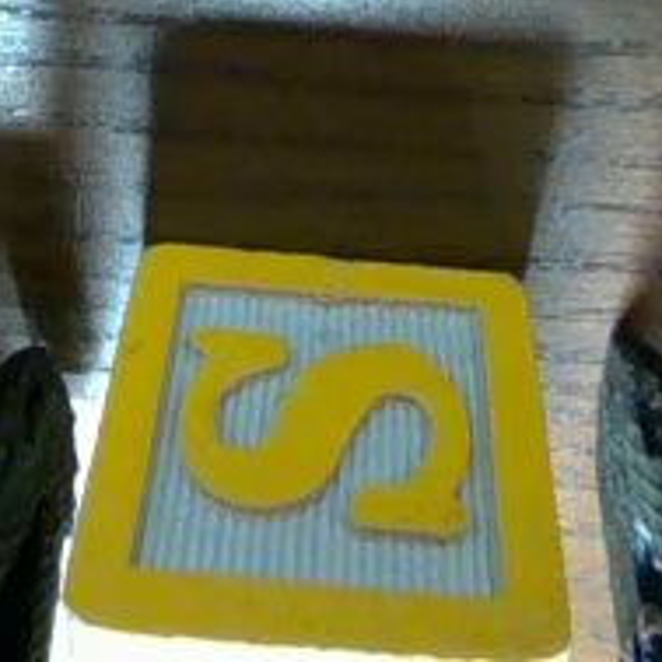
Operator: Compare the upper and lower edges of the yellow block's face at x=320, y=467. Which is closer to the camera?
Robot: lower
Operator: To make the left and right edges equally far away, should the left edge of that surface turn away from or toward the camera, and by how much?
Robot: turn it 5 degrees away from the camera
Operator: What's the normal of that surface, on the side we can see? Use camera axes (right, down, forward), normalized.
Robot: x=0.09, y=-0.60, z=-0.80
